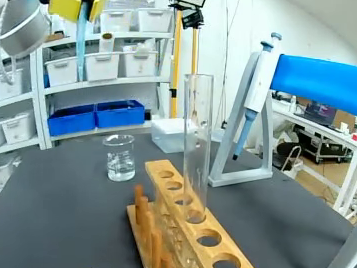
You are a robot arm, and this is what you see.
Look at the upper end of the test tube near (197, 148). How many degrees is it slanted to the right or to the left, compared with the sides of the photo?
to the right by 2°
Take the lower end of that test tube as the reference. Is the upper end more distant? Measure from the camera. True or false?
false
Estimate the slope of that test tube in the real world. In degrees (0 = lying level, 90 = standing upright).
88°
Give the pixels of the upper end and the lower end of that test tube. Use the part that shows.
(198, 74) and (194, 223)
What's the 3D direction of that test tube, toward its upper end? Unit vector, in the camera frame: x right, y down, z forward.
x=-0.01, y=-0.96, z=-0.27
